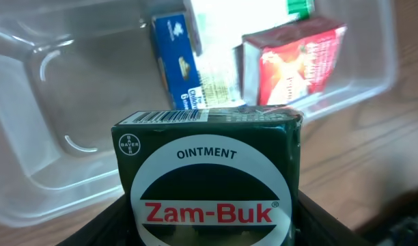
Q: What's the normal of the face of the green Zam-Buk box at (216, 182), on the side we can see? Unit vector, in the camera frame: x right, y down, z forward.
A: (-0.08, 0.20, -0.98)
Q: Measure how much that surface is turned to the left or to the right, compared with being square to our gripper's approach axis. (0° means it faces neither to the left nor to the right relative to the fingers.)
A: left by 5°
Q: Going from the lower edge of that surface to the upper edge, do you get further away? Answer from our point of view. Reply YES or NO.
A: NO
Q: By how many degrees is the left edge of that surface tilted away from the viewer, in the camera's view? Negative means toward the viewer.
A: 3
